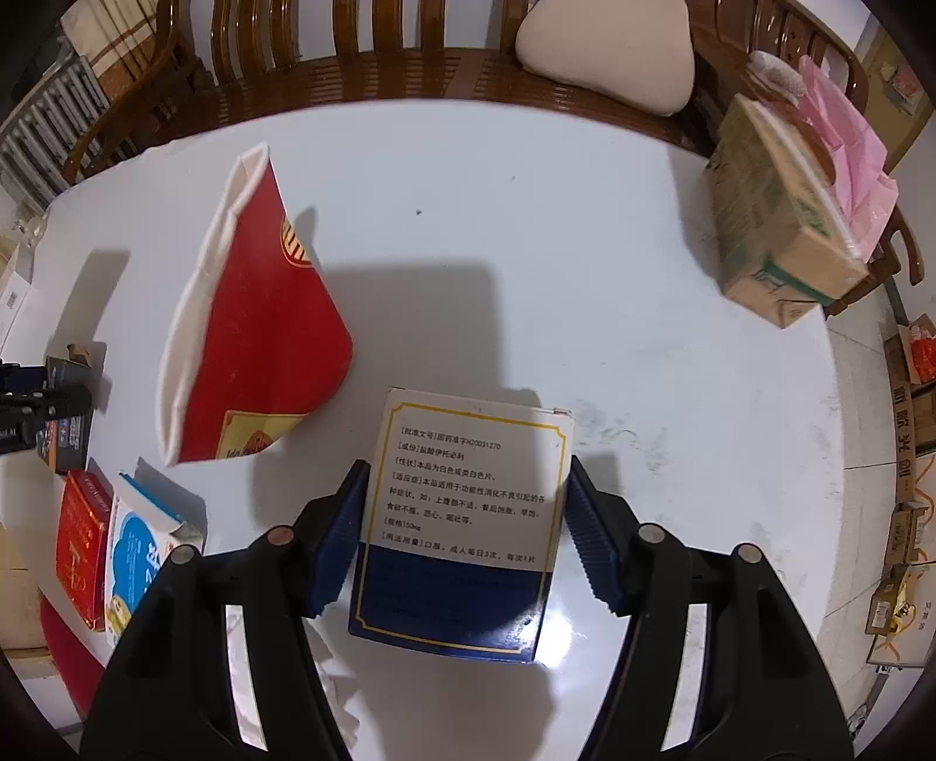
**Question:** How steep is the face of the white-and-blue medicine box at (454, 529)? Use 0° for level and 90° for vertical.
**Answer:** 1 degree.

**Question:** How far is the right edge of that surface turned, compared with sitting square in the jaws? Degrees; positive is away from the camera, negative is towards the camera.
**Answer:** 1

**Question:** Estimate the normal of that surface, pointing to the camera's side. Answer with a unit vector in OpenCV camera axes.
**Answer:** x=0.03, y=-0.30, z=-0.95

